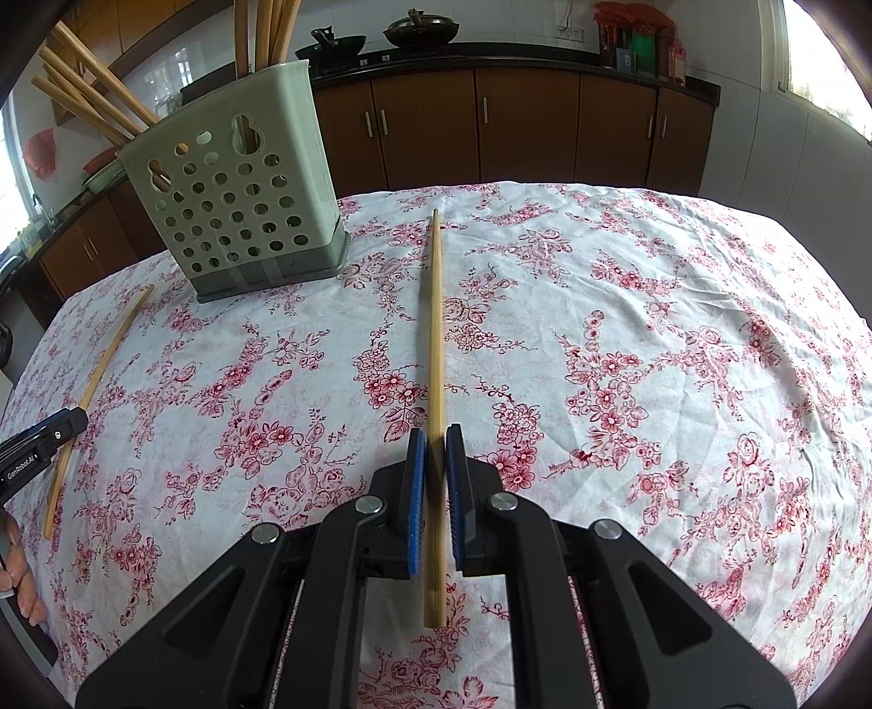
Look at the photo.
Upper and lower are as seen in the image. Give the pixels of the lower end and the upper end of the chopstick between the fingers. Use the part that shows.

(435, 628) and (436, 209)

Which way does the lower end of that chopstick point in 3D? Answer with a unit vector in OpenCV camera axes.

x=0.00, y=0.74, z=-0.67

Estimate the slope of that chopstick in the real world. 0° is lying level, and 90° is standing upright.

1°

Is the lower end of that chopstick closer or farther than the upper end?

Closer

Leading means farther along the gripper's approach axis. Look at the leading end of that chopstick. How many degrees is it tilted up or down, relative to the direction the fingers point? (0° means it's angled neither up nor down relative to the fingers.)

33° up

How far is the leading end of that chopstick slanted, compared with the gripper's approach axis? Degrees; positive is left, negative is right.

0

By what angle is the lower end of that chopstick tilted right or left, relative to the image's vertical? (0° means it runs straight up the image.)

0°

